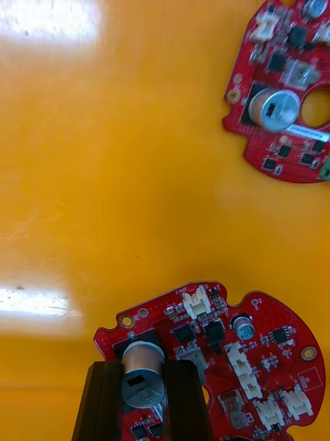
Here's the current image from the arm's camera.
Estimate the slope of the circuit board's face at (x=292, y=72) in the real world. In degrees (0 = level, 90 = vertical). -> 10 deg
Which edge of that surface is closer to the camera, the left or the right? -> the left edge
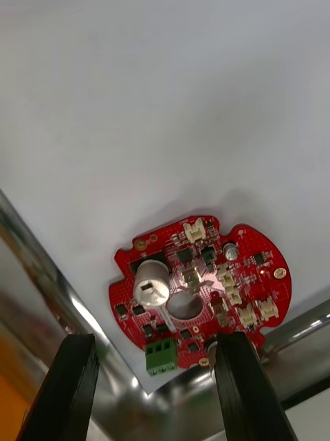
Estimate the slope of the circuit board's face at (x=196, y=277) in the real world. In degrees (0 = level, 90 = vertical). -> 11 deg
